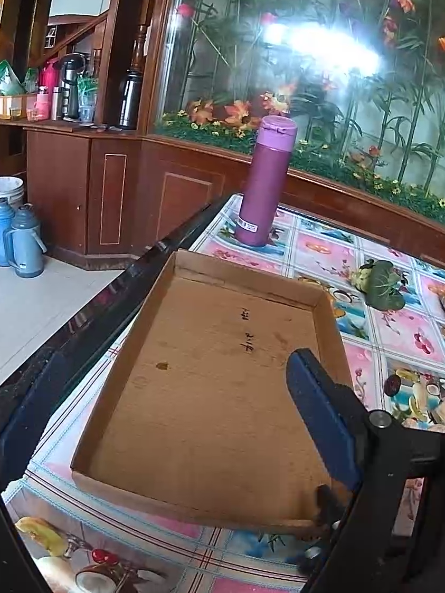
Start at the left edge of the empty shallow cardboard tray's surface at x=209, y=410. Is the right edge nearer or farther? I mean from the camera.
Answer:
farther
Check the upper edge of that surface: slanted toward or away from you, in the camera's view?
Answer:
away from me
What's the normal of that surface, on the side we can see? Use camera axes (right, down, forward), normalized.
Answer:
x=0.23, y=-0.78, z=-0.58
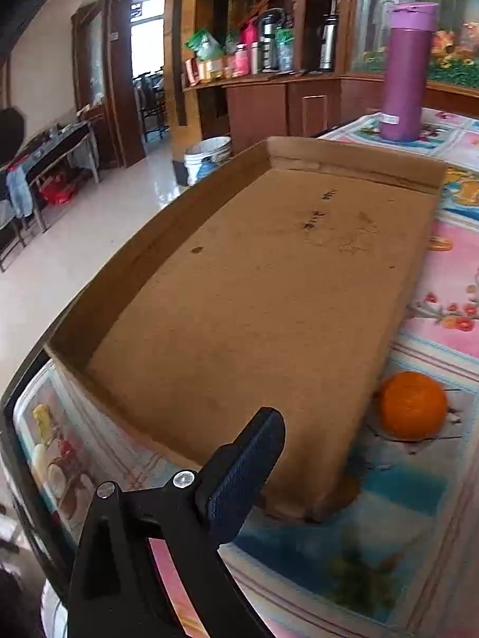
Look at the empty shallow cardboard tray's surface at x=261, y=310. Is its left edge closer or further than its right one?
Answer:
further
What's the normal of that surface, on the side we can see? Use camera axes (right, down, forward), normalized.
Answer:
x=-0.28, y=-0.64, z=-0.72
